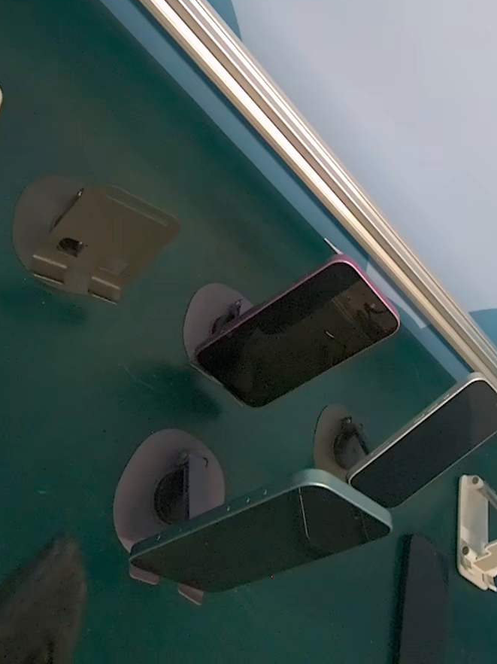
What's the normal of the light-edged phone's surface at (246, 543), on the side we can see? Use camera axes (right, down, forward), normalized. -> [-0.18, 0.71, -0.68]
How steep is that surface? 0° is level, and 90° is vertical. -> 78°
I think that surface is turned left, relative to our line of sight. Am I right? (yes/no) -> Yes
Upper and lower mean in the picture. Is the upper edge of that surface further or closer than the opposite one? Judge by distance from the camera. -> Closer
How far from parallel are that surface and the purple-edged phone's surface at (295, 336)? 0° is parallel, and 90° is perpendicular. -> 6°
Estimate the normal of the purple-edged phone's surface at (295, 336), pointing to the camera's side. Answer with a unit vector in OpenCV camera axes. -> [-0.24, 0.64, -0.73]
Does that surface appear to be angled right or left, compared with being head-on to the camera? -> Left
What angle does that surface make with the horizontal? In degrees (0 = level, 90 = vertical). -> 77°
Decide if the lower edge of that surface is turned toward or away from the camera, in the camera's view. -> Away from the camera
